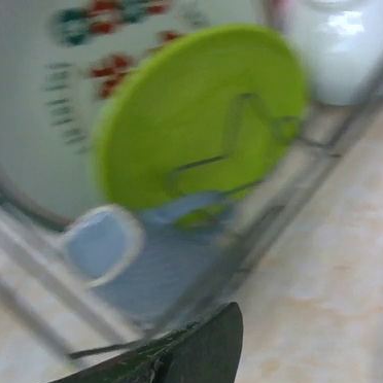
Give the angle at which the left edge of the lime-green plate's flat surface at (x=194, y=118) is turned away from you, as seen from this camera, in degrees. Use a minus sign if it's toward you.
-32
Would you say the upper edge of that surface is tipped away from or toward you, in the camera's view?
toward me
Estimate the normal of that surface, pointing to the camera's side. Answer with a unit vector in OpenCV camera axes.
(0.51, 0.39, -0.77)
